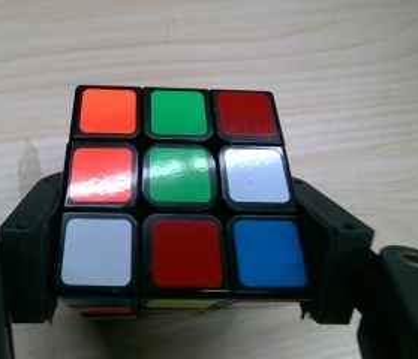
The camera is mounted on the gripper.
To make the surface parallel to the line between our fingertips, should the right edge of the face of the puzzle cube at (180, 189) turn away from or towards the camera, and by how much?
turn it 2° towards the camera
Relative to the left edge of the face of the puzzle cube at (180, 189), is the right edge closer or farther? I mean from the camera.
farther
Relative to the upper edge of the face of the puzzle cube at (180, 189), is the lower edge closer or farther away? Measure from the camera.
closer
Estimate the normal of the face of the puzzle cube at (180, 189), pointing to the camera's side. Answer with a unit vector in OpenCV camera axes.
(0.22, -0.44, -0.87)
